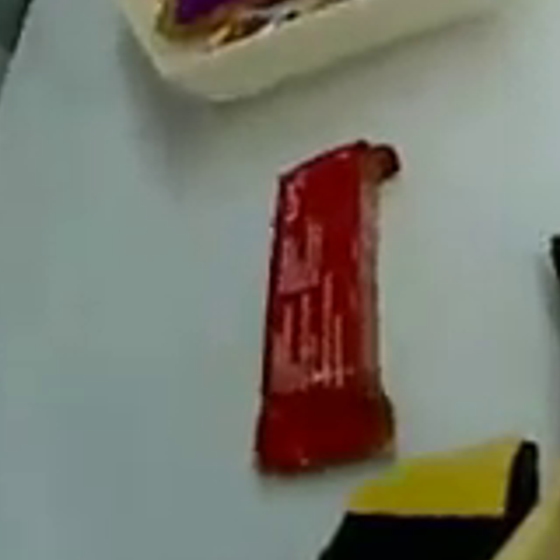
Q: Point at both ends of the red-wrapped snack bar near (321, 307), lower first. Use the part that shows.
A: (329, 476) and (324, 136)
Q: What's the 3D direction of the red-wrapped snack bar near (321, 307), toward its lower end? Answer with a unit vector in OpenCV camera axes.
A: x=-0.05, y=0.86, z=-0.51
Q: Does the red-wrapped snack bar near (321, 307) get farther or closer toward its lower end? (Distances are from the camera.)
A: Closer
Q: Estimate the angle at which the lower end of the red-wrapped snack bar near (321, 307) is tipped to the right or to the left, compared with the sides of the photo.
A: Right by 1°
